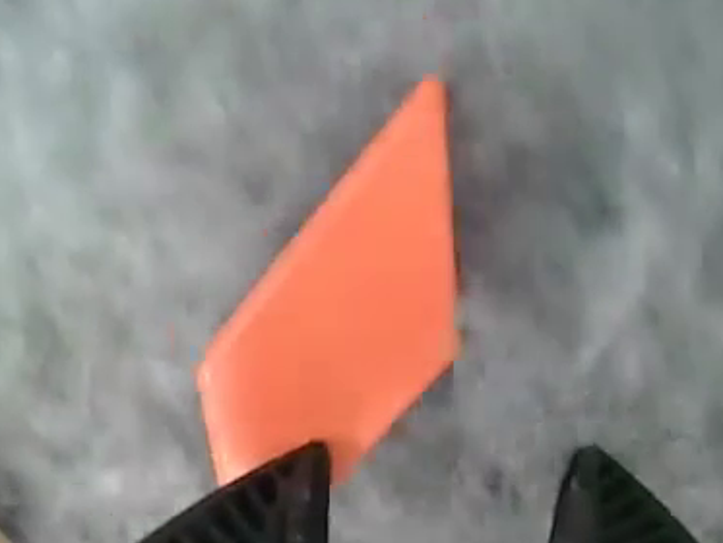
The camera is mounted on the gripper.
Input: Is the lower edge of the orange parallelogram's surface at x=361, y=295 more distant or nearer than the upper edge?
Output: More distant
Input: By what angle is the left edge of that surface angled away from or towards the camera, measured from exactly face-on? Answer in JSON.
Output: {"direction": "away", "degrees": 3}
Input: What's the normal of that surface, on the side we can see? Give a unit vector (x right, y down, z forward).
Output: x=-0.05, y=0.34, z=-0.94
